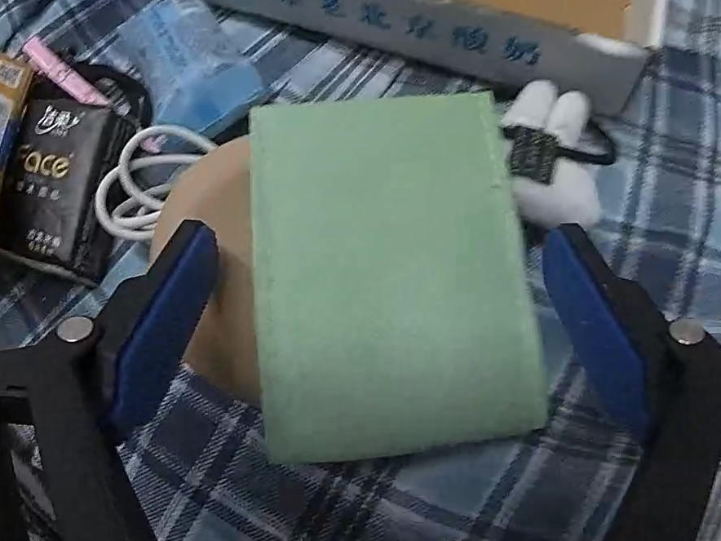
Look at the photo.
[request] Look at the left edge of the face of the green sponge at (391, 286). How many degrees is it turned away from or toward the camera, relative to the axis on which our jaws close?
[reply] 0 degrees
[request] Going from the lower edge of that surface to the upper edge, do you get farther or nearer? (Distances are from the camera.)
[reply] farther
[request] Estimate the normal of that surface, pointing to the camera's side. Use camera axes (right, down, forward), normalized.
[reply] (-0.02, -0.19, -0.98)
